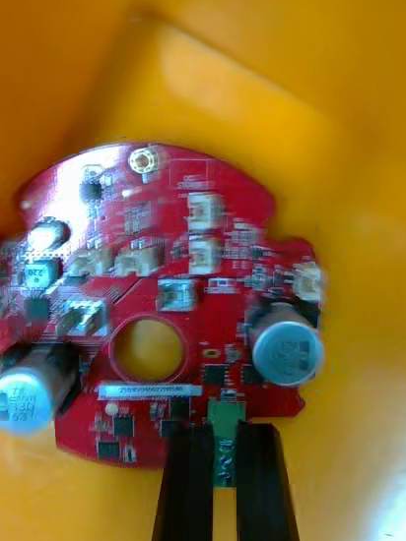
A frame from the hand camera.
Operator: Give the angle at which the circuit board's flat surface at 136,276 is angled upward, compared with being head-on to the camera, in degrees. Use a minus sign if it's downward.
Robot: -8
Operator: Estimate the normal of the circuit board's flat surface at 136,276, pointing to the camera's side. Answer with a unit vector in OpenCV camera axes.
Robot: (-0.01, 0.11, -0.99)
